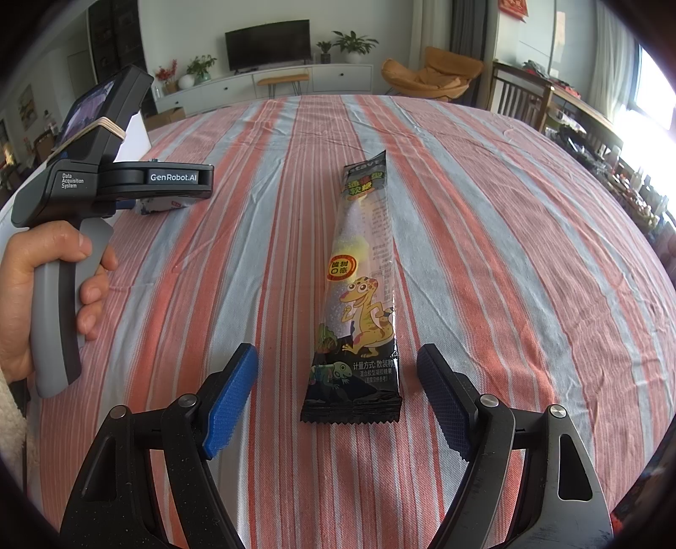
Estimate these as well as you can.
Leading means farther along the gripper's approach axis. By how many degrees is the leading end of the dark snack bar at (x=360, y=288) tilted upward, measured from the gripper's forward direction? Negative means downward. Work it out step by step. Ends: upper (x=363, y=150); lower (x=352, y=425)
Axis, lower to upper (right, down, forward): [0.08, -0.77, 0.63]
Fingers: [-0.01, -0.23, 0.97]
Result: 37
